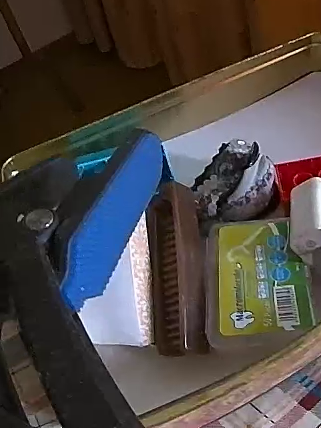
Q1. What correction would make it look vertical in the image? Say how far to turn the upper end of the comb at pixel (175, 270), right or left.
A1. turn it 5° right

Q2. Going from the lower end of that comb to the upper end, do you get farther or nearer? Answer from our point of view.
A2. farther

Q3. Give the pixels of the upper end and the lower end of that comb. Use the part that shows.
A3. (171, 181) and (185, 357)

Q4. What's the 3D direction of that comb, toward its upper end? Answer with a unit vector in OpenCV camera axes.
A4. (0.01, -0.90, 0.44)

